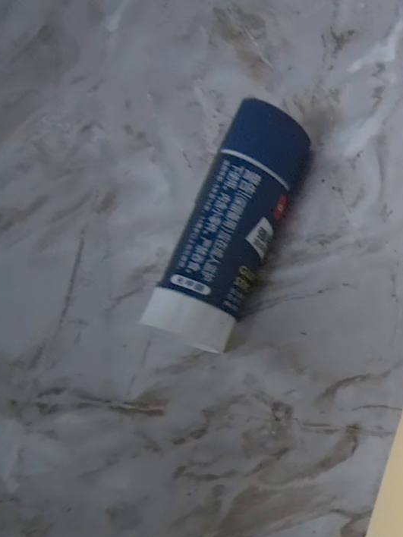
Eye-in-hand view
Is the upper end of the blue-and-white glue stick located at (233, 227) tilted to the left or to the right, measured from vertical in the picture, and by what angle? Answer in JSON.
{"direction": "right", "degrees": 24}
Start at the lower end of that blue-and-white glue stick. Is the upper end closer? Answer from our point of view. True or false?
False
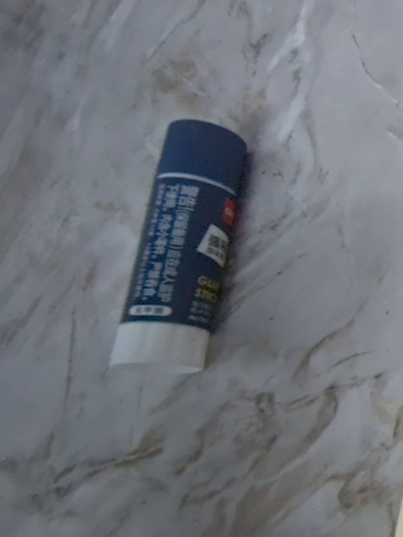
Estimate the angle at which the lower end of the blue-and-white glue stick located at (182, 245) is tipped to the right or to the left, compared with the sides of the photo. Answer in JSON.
{"direction": "left", "degrees": 12}
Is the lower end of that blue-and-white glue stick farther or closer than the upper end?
Closer
